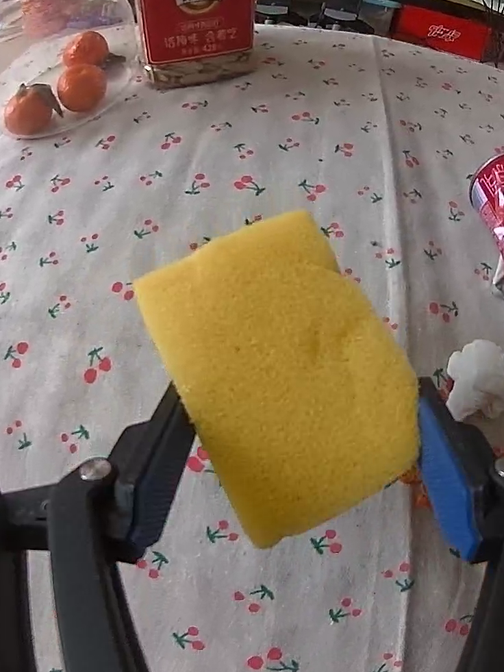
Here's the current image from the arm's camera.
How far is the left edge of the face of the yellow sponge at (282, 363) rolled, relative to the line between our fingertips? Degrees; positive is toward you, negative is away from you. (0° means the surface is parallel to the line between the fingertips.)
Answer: 4
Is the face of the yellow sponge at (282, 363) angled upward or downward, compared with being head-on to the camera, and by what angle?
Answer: Upward by 13 deg.
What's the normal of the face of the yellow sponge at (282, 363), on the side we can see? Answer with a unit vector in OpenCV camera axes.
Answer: x=-0.03, y=-0.29, z=-0.96
